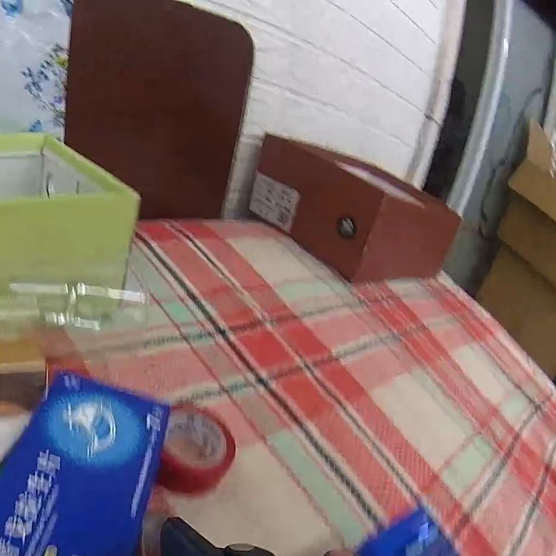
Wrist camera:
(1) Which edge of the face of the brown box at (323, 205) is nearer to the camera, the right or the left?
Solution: Right
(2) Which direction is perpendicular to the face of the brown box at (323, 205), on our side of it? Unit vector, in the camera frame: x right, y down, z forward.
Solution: (-0.64, 0.08, -0.76)
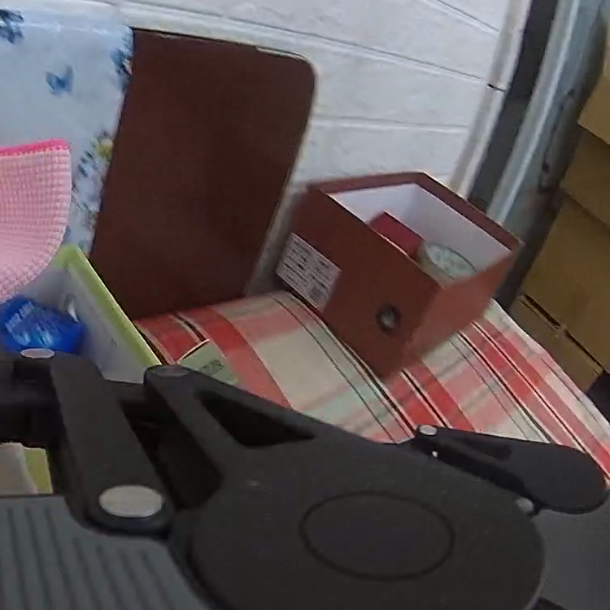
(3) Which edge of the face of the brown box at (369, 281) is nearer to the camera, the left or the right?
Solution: Right
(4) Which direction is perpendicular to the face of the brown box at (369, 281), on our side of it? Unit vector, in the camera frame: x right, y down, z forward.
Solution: (-0.60, 0.17, -0.78)
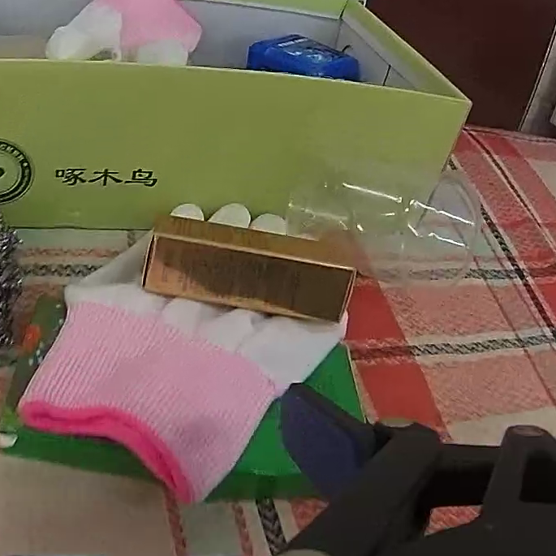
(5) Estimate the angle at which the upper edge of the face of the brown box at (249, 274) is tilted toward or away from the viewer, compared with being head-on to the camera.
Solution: 14 degrees toward
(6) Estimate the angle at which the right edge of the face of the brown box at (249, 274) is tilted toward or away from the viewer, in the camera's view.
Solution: 6 degrees away
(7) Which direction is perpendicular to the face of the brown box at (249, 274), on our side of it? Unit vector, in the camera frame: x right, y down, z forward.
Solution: (0.15, 0.24, -0.96)
